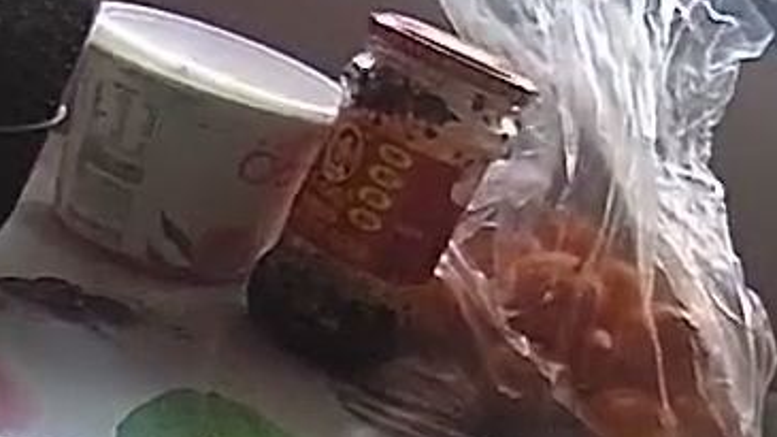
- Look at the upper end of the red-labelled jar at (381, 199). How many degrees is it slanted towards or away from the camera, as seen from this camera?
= Towards by 14 degrees.
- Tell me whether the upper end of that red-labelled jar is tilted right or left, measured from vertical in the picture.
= Right.
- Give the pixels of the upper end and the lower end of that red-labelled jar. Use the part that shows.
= (458, 38) and (304, 362)
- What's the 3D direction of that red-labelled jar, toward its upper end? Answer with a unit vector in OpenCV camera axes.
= (0.41, -0.88, -0.25)
